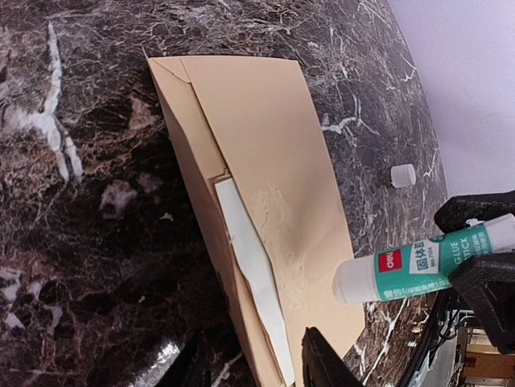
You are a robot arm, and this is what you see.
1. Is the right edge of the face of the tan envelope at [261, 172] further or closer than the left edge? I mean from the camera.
further
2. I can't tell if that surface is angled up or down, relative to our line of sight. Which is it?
up
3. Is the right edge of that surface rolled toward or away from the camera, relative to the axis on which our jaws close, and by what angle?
away by 40°
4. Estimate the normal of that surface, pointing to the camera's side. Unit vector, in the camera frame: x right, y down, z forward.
x=0.65, y=-0.11, z=-0.75
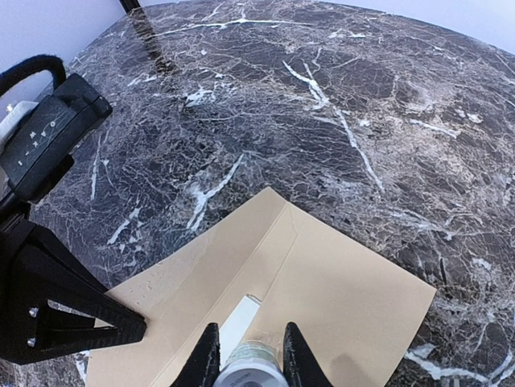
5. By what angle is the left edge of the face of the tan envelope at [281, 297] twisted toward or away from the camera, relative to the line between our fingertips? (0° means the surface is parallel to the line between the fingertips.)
away by 10°
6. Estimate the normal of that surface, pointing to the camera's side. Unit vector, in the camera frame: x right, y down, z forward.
x=-0.17, y=-0.50, z=-0.85
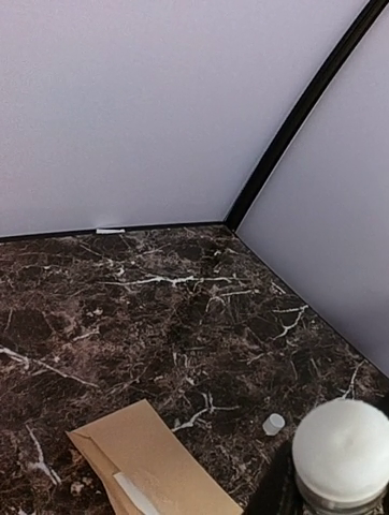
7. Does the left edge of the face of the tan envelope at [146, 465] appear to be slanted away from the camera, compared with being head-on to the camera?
no
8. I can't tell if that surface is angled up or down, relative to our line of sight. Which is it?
up
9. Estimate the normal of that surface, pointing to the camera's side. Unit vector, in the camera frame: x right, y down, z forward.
x=0.40, y=-0.76, z=-0.51
